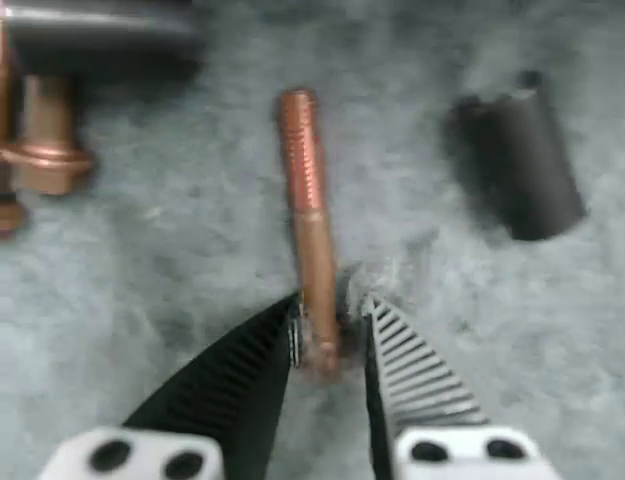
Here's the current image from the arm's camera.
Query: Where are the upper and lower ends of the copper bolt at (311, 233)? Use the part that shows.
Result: (295, 89) and (327, 375)
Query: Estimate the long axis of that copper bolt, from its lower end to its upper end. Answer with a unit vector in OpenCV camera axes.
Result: x=-0.11, y=-0.95, z=-0.29
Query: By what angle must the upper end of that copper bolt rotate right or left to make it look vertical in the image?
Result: turn it right by 6°
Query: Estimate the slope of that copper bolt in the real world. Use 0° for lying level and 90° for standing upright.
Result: 5°
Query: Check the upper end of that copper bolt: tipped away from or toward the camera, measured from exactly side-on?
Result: toward
